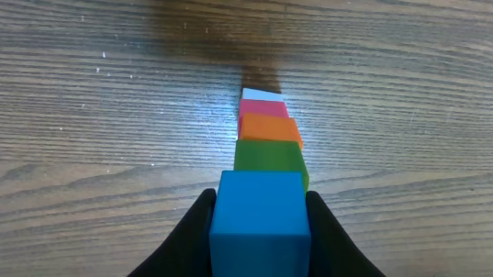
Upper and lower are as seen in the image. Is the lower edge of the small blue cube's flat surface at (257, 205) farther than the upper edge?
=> no
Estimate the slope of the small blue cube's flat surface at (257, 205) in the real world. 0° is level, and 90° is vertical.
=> 84 degrees
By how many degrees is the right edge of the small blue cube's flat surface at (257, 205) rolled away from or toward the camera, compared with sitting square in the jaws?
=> 0 degrees
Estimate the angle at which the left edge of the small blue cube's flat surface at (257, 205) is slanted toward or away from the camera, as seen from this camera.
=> toward the camera by 1 degree
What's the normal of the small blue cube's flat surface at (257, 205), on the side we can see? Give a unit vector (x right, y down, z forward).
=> [-0.01, -0.84, -0.54]
